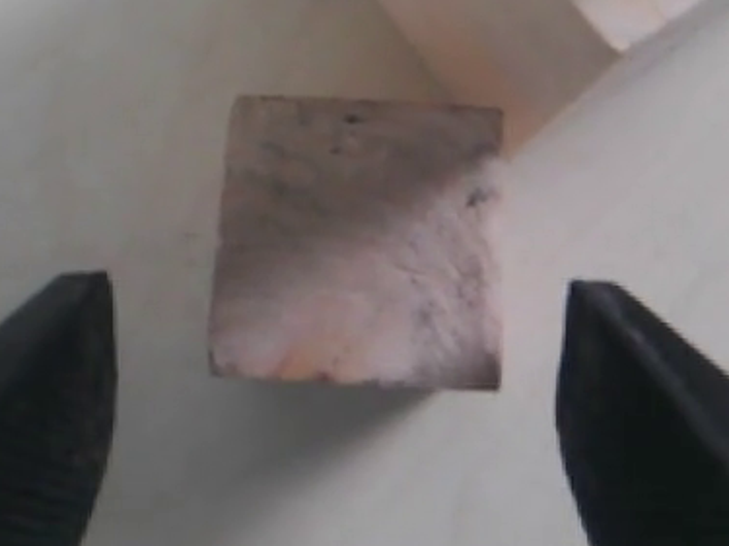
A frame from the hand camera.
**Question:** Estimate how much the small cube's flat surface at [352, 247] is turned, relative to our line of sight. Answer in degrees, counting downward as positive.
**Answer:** -5

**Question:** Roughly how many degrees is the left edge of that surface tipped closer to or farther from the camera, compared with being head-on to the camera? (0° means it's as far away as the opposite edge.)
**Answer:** 0 degrees

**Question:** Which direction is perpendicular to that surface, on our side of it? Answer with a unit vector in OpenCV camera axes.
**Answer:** x=0.02, y=-0.06, z=-1.00

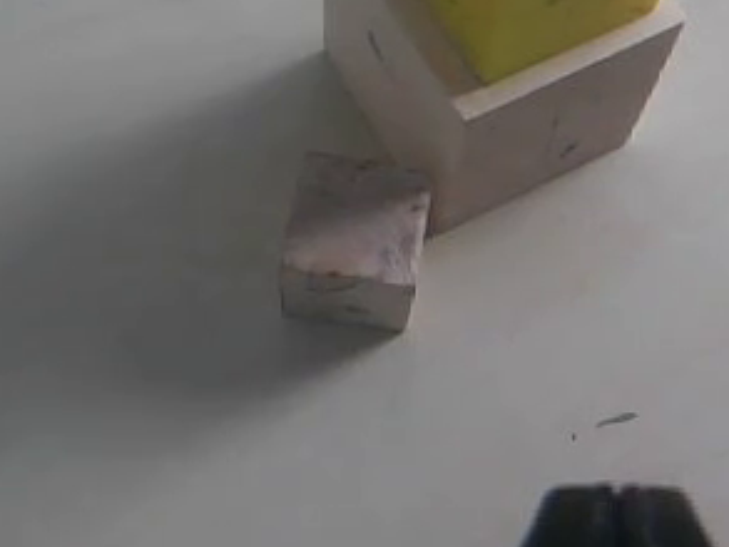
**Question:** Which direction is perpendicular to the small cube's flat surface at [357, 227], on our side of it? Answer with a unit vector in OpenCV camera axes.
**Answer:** x=0.04, y=-0.39, z=-0.92

